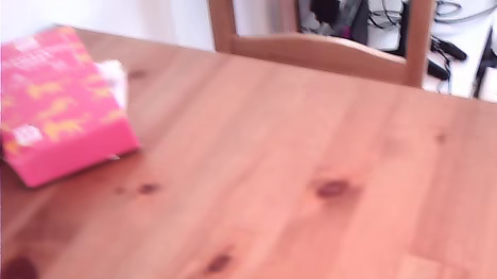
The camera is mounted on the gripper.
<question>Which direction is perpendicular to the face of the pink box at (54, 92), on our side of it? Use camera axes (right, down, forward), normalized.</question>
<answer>(-0.14, -0.77, -0.62)</answer>
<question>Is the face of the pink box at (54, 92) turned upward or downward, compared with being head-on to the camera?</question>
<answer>up</answer>
